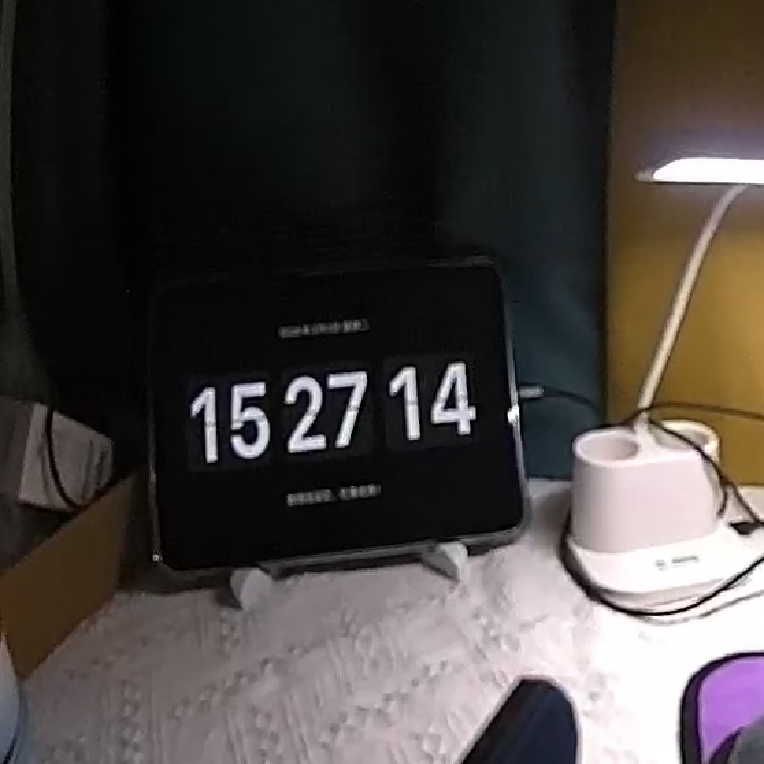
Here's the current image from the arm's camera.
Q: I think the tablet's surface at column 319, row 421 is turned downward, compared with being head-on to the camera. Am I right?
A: No.
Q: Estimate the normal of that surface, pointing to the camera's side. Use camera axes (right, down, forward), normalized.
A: (-0.04, -0.22, -0.97)
